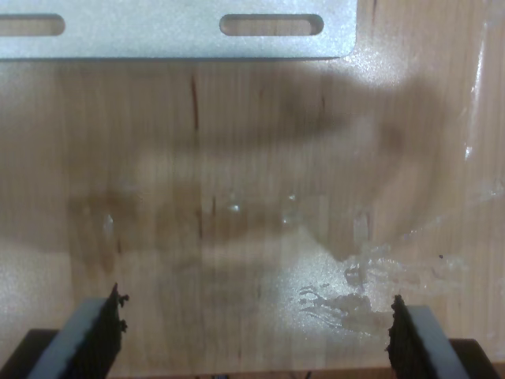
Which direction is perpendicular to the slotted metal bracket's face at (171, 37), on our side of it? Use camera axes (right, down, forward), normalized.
(0.07, 0.25, -0.97)
